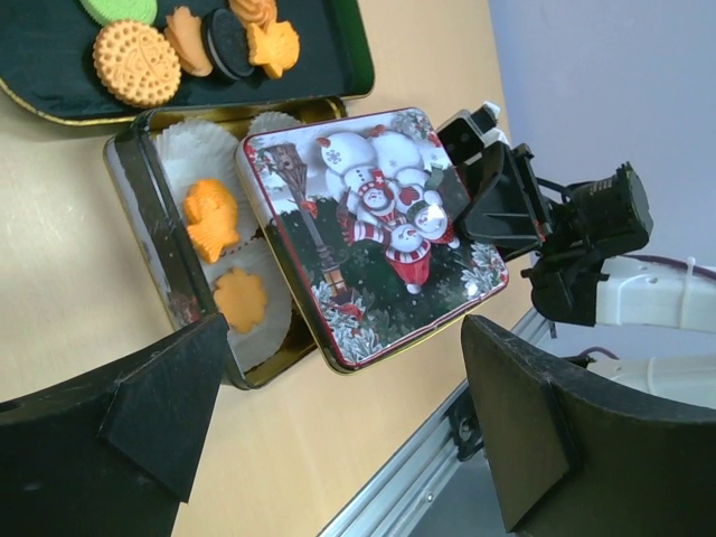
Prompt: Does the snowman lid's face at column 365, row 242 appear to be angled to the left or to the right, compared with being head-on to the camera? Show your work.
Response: Normal (right, down, forward): (0.42, -0.27, -0.86)
Result: to the right

